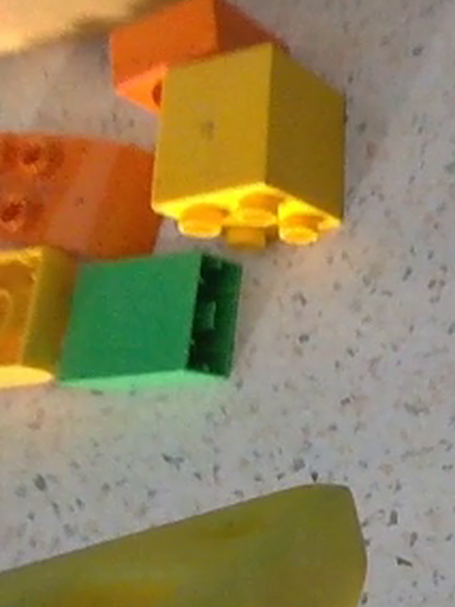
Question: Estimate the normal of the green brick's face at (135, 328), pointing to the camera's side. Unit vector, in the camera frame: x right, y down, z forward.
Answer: x=-0.64, y=-0.23, z=-0.74

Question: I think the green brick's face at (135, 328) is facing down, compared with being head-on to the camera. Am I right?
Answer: No

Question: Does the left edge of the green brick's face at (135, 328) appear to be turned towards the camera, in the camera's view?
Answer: No

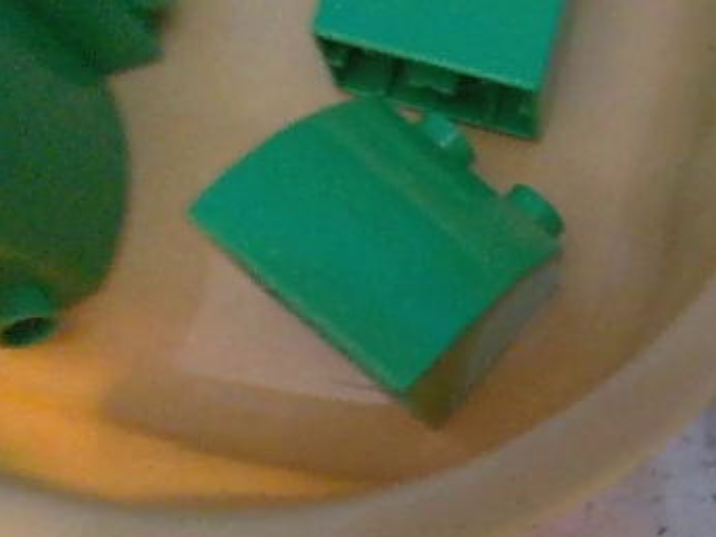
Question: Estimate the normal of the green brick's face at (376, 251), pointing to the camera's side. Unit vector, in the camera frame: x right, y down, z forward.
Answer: x=0.02, y=-0.44, z=-0.90

